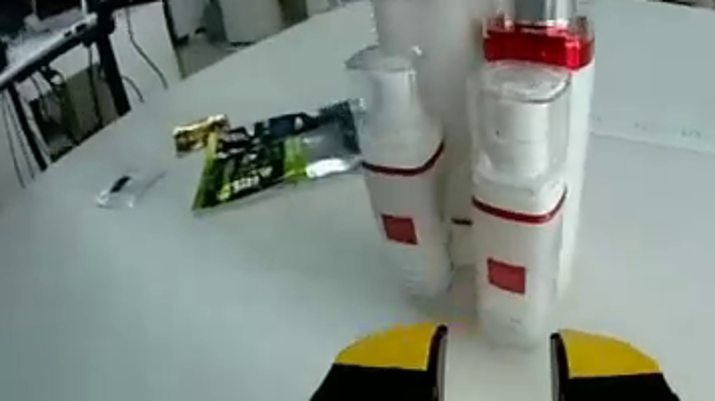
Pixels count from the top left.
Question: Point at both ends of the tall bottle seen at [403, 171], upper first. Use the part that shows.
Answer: [381, 44] and [431, 296]

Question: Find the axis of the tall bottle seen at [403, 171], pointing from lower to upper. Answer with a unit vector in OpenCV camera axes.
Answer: x=-0.23, y=-0.85, z=-0.48

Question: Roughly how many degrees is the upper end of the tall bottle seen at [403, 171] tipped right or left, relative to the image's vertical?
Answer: left by 11°

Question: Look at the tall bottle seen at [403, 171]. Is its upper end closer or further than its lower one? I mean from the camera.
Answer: closer

